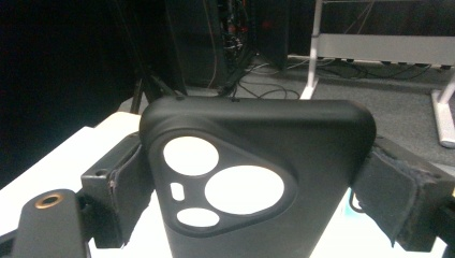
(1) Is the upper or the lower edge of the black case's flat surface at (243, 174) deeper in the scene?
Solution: lower
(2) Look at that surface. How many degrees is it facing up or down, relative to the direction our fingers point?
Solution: down by 11 degrees
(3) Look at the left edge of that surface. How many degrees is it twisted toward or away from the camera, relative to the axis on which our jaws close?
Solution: toward by 1 degree
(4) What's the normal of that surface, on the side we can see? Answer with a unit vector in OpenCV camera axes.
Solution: [0.02, 0.48, -0.87]
